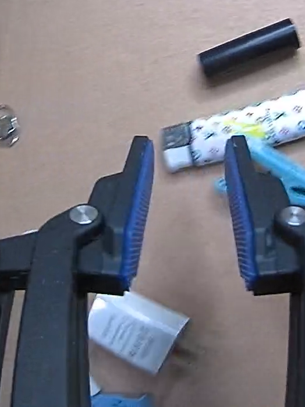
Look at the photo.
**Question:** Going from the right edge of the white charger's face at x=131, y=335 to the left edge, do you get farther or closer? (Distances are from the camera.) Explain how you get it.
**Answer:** Normal (right, down, forward): x=-0.37, y=0.06, z=-0.93
Result: Farther

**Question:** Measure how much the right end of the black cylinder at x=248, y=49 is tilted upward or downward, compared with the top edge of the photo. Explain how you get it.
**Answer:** Ends: right x=297, y=29; left x=199, y=68
Result: 22° upward

